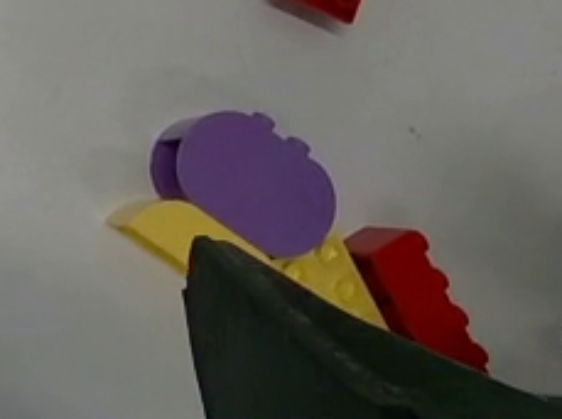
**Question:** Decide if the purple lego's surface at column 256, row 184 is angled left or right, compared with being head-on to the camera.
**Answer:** right

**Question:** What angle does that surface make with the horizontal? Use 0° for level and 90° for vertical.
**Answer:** 0°

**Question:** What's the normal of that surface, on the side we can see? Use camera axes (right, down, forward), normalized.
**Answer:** [0.43, 0.01, -0.90]

